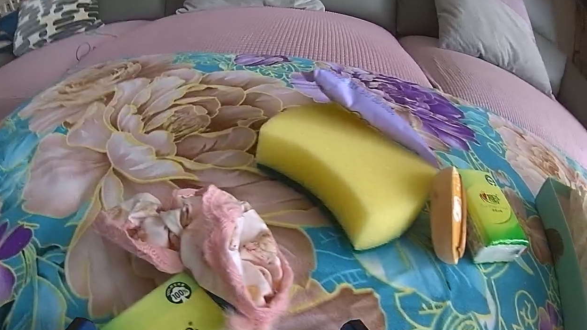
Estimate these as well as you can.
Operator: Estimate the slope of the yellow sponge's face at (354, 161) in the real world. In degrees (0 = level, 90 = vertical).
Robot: 1°
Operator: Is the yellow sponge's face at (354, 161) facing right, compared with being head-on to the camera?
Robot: yes
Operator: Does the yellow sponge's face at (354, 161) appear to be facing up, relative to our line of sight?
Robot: yes
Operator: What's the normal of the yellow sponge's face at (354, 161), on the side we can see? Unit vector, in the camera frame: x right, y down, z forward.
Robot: (0.10, -0.76, -0.65)
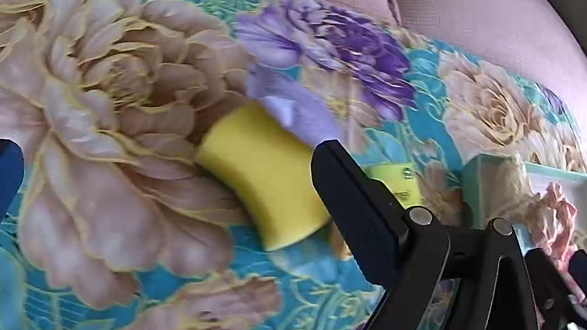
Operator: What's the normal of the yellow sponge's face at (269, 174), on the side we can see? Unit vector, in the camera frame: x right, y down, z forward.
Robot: (0.36, -0.40, -0.84)
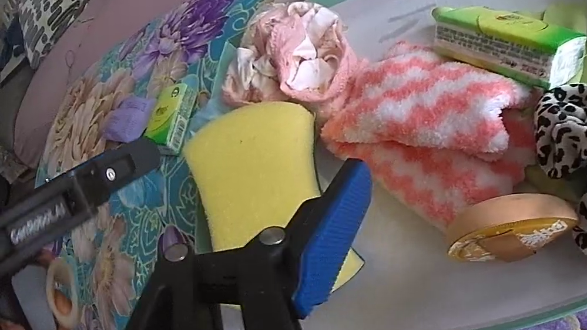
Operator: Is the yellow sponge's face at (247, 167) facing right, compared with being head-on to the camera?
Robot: no
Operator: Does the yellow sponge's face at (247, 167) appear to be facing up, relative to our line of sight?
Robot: yes
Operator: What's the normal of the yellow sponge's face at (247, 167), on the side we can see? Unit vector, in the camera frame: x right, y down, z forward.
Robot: (-0.40, -0.15, -0.90)
